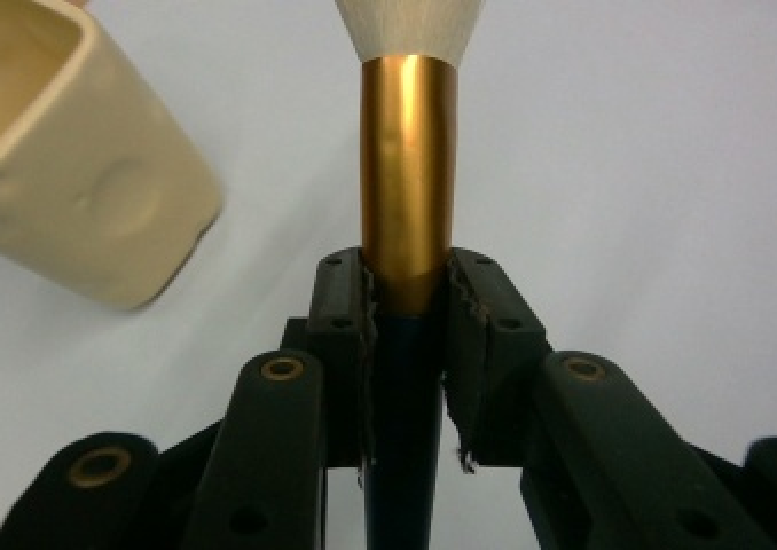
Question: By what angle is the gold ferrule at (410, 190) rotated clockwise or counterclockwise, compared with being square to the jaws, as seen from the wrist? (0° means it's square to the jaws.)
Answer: 2 degrees counterclockwise

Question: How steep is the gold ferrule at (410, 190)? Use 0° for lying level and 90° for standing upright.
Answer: 36 degrees

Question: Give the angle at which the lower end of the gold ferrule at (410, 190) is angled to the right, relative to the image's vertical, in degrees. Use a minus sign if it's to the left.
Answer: 0

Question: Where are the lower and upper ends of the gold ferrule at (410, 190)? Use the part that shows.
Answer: (410, 315) and (409, 55)

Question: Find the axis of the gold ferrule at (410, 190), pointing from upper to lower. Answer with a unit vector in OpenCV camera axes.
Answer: [0.01, 0.96, 0.26]

